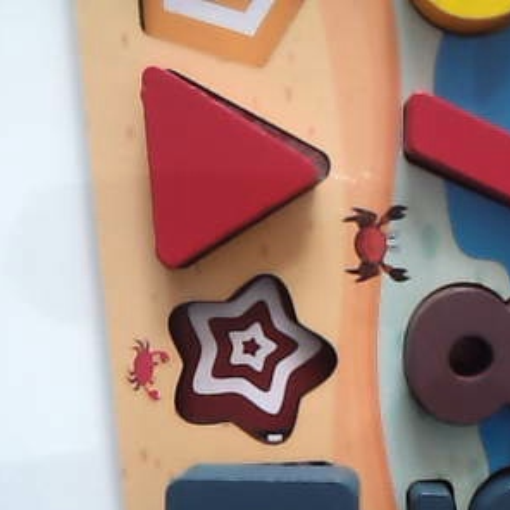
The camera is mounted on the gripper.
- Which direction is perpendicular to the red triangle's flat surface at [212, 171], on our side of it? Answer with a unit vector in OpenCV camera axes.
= [-0.03, 0.05, -1.00]
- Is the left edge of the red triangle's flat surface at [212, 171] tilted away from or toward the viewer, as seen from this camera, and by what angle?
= 5 deg away from the viewer
